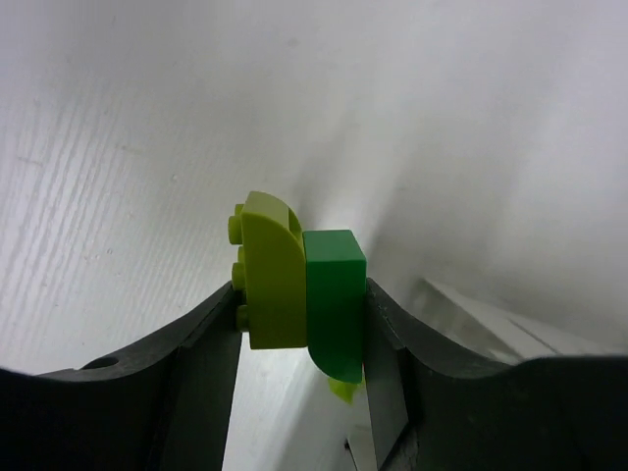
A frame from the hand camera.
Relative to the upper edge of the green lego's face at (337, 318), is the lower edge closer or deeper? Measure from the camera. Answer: Deeper.
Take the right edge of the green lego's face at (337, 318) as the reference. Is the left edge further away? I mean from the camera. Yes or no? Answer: No.
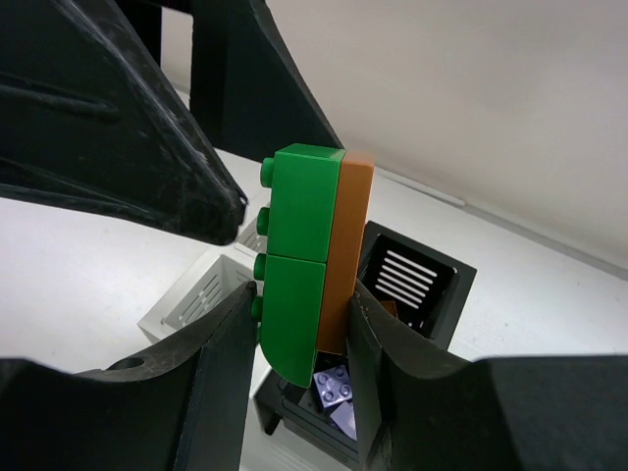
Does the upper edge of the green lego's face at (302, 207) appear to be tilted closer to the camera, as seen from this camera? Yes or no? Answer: Yes.
